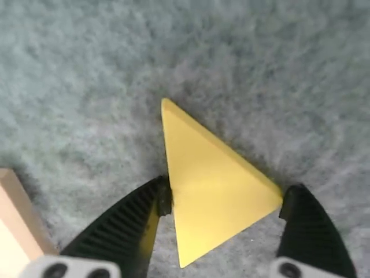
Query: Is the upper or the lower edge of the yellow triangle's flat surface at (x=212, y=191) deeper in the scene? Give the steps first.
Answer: Normal (right, down, forward): [-0.09, 0.51, -0.85]
Result: Lower
